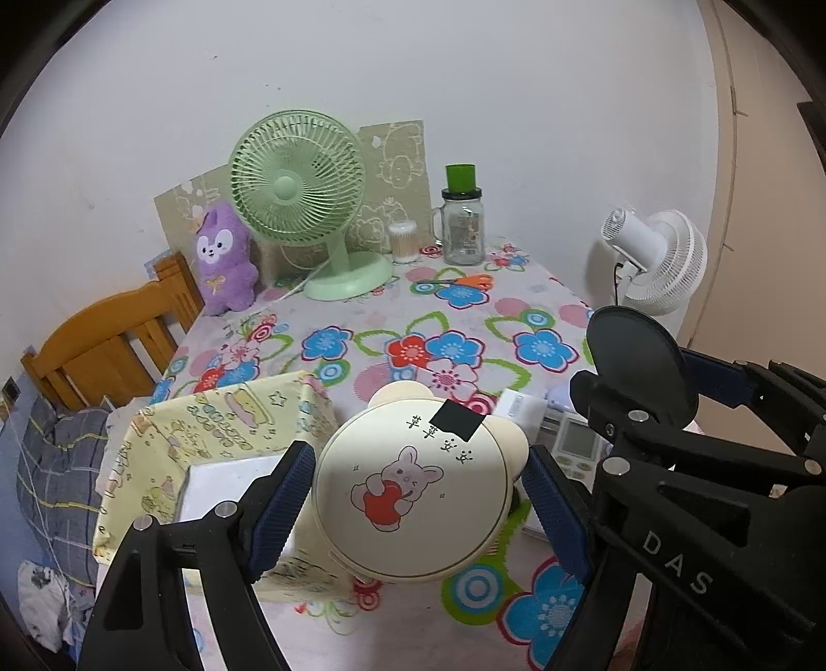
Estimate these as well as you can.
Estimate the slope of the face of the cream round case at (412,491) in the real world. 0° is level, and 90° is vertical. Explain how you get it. Normal (right, down, forward): (-0.14, -0.71, -0.69)
Up: (-0.12, -0.80, -0.59)
Result: 8 degrees
